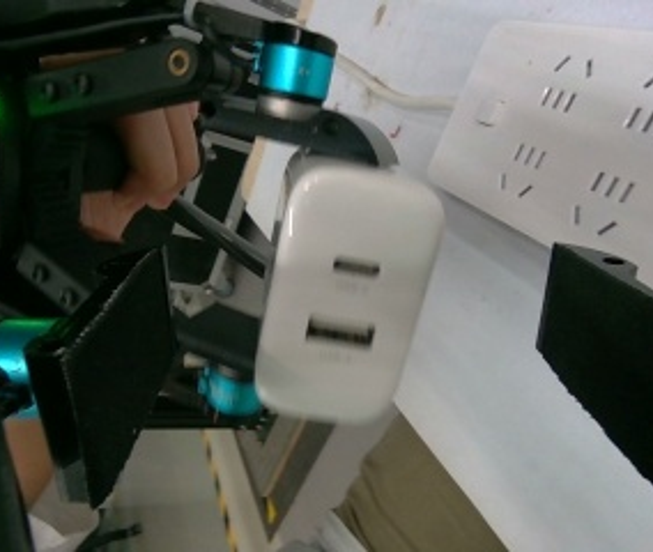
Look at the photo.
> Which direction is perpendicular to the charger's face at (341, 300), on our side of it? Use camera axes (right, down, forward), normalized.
[0.02, 0.39, -0.92]
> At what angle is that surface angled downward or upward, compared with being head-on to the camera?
Downward by 26 degrees
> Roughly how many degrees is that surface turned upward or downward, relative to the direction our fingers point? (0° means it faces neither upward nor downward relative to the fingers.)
Downward by 5 degrees
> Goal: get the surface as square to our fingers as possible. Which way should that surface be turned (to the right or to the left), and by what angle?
Turn it to the right by 1 degree
